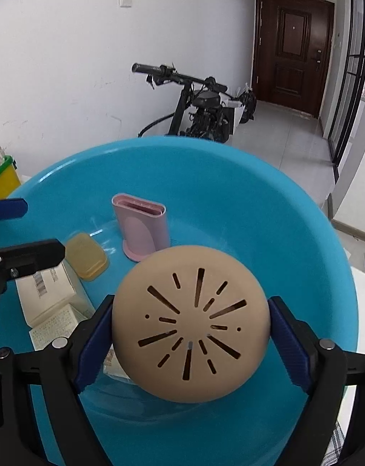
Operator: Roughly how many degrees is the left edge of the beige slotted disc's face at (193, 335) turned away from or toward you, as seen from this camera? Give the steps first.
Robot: Normal (right, down, forward): (0.03, -0.42, -0.90)
Result: toward by 4 deg
